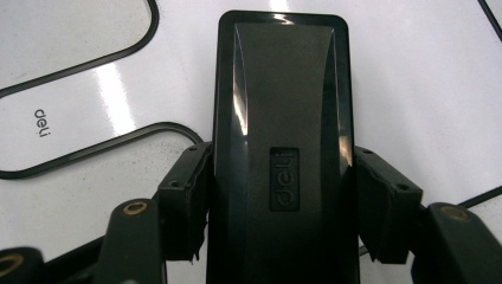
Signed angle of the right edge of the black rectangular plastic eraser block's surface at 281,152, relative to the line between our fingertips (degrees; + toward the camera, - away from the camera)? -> -2
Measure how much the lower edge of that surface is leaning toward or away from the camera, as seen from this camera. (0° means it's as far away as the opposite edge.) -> Toward by 7°
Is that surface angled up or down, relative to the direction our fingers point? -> Up
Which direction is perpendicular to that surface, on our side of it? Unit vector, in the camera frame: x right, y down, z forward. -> x=0.04, y=-0.16, z=-0.99
